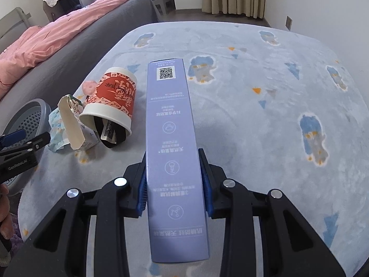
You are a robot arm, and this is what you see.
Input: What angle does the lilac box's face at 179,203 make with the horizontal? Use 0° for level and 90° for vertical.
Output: 5 deg
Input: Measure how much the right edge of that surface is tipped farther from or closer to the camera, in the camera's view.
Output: Closer by 4 deg
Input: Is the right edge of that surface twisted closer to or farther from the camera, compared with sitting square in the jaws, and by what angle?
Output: Closer by 5 deg
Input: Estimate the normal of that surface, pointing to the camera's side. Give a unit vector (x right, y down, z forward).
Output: x=-0.04, y=-0.42, z=-0.91
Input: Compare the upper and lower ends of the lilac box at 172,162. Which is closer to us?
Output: Lower
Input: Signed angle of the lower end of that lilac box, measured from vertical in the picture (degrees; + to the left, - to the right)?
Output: -4
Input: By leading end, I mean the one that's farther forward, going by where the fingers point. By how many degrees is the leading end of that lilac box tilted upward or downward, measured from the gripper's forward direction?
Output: Up by 43 deg
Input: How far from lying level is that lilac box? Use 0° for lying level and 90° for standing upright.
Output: 6 deg
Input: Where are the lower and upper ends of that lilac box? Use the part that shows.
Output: 179,262 and 166,59
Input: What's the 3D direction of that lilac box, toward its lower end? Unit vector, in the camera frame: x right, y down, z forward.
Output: x=0.09, y=0.92, z=-0.38
